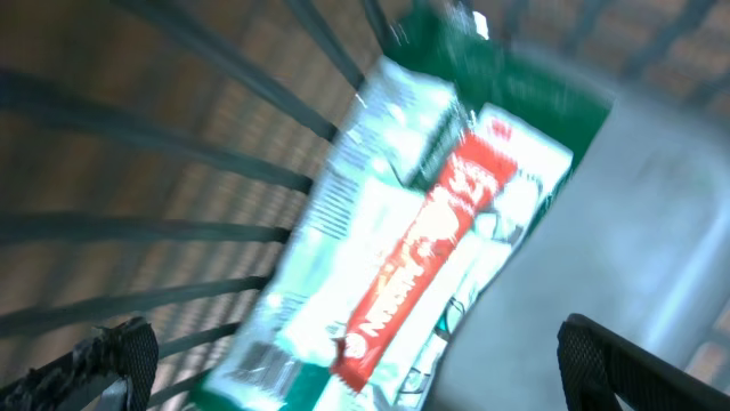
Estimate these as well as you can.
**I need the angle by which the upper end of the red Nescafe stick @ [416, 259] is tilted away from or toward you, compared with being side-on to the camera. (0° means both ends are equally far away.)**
1 deg away from me

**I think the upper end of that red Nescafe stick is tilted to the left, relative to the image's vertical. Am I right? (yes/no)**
no

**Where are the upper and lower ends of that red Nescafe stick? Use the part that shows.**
[492, 144] and [337, 377]

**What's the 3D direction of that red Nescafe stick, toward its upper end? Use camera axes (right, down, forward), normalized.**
(0.56, -0.82, 0.06)

